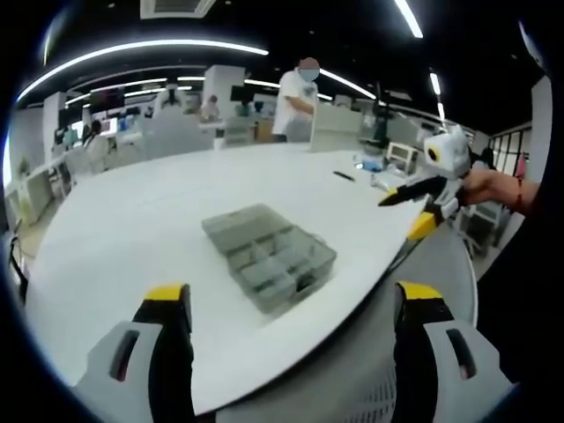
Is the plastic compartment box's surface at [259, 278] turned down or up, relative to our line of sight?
Up
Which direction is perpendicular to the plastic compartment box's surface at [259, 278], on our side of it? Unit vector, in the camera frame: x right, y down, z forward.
x=0.02, y=-0.89, z=-0.46
